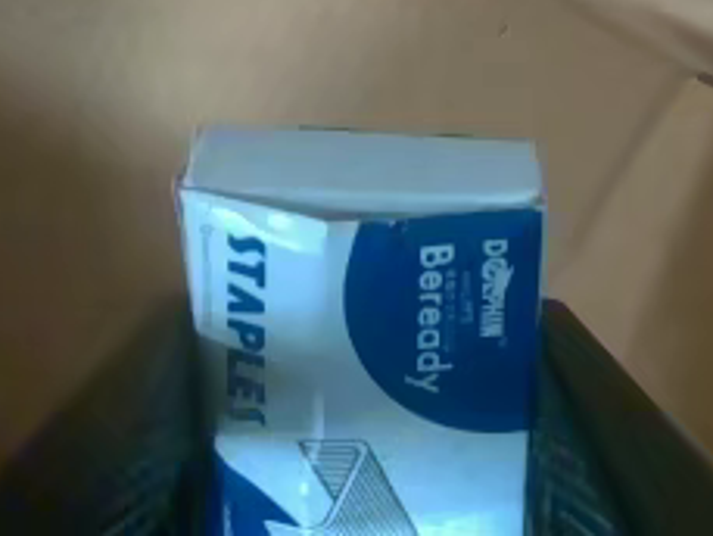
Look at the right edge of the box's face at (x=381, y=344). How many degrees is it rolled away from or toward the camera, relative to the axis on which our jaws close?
0°
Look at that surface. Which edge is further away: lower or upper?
Lower
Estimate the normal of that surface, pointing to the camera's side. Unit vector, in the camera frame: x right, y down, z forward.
[-0.01, 0.50, -0.87]
